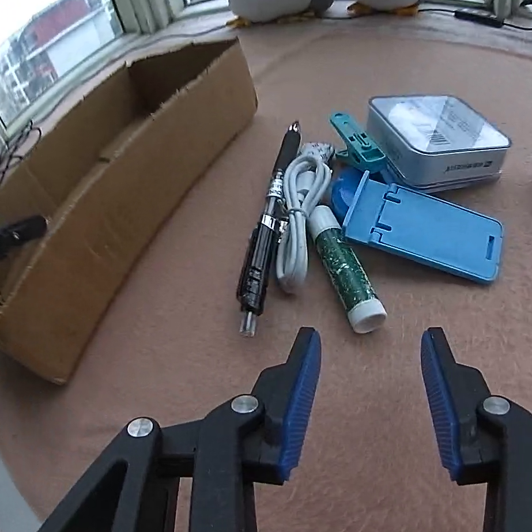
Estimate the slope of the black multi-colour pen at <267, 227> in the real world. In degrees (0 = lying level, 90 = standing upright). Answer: 0°
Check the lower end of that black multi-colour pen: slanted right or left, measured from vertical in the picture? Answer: left
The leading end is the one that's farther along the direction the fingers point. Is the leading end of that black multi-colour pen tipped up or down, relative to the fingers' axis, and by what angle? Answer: 39° up
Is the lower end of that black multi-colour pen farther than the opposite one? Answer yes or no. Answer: no
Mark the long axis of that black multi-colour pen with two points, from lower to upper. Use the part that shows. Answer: <245, 336> and <295, 120>
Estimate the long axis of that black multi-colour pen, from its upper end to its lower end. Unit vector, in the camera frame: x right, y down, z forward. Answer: x=-0.17, y=0.84, z=-0.52
